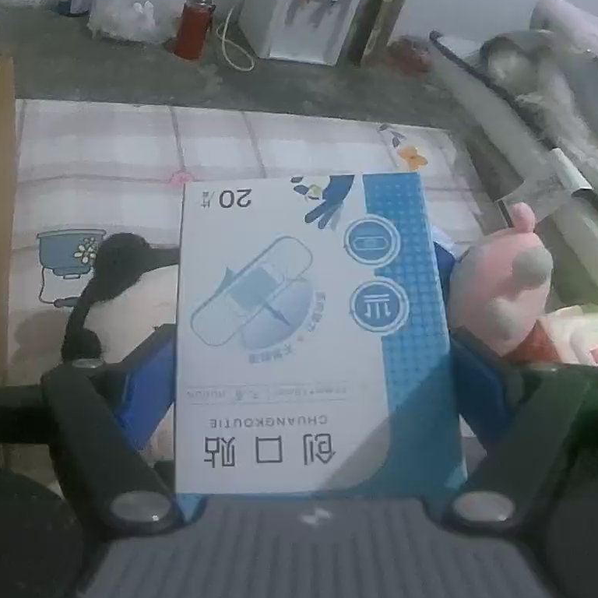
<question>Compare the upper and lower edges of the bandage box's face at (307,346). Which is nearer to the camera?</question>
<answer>lower</answer>
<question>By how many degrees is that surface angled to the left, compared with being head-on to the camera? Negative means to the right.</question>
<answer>2</answer>
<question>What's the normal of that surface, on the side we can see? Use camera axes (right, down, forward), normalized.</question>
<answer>x=-0.04, y=-0.36, z=-0.93</answer>
